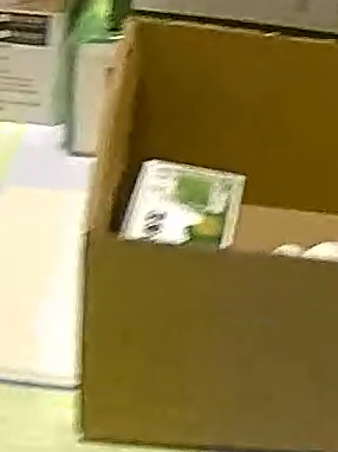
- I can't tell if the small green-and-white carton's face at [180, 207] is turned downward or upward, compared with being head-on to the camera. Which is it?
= Upward
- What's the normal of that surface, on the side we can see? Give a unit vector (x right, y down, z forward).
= [0.10, -0.79, -0.61]
